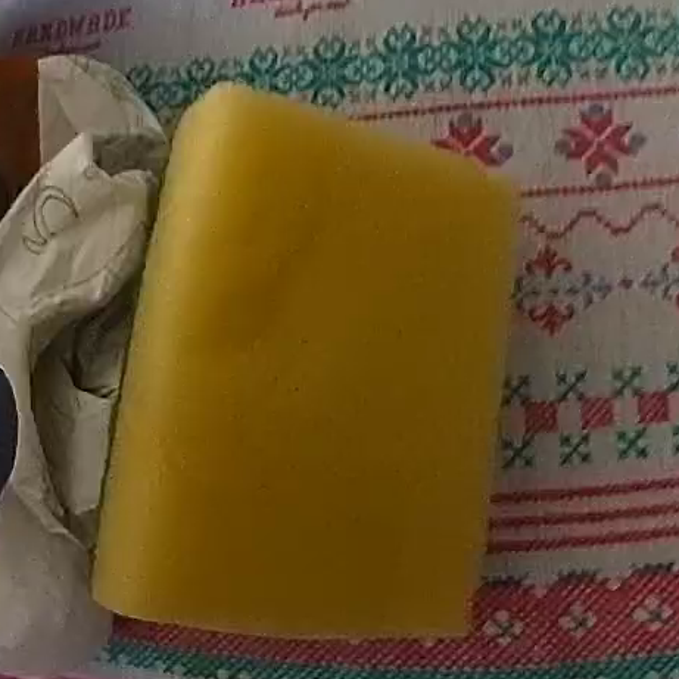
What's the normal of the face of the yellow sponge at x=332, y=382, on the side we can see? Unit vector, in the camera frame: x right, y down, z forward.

x=0.37, y=-0.02, z=-0.93

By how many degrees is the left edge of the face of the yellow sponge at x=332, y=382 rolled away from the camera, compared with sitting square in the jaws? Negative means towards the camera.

-25

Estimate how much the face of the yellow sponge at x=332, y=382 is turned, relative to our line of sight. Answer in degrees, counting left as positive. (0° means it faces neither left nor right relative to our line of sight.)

-21

